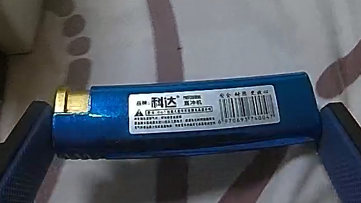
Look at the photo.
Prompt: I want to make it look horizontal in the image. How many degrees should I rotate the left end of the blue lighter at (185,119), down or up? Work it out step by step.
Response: Ends: left (52,125); right (318,105)
Result: turn it 4° up

